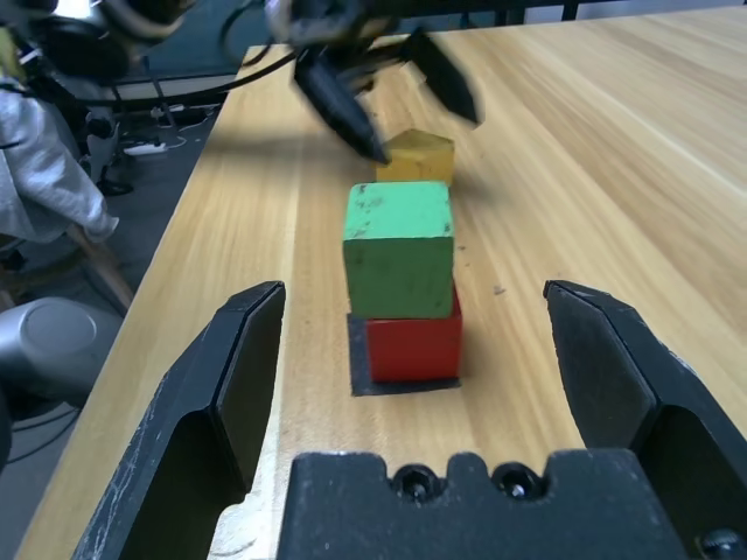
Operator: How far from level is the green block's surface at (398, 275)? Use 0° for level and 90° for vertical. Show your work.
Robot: Normal (right, down, forward): (-0.01, 0.63, -0.78)
Up: (-0.04, -0.76, -0.65)
Result: 88 degrees
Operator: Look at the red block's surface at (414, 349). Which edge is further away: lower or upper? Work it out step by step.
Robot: Normal (right, down, forward): (0.01, 0.61, -0.79)
Result: The lower edge
